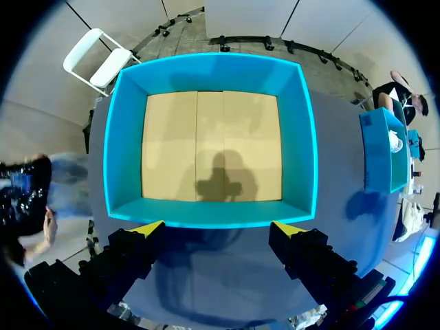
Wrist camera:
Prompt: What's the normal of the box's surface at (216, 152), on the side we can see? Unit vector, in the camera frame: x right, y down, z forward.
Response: [0.02, -0.02, -1.00]

